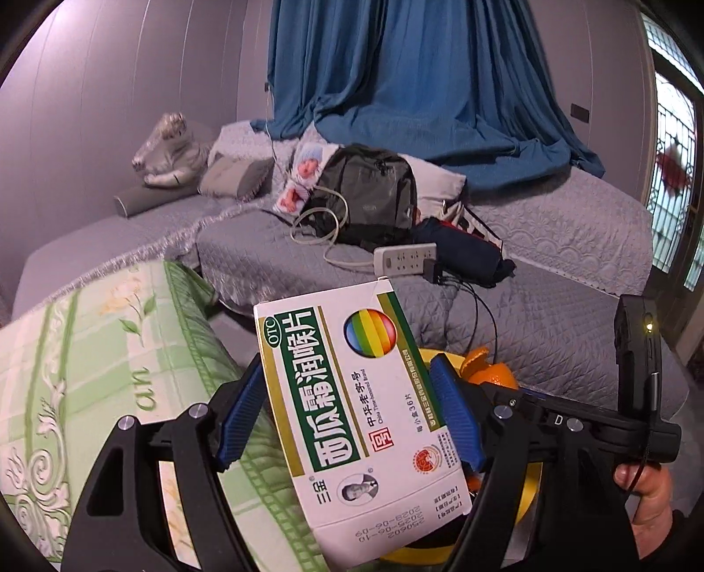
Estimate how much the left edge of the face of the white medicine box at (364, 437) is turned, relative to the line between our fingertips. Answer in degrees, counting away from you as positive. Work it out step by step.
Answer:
Normal (right, down, forward): [0.19, -0.51, -0.84]
Line between the fingertips: [1.00, 0.01, 0.01]
Result: -10
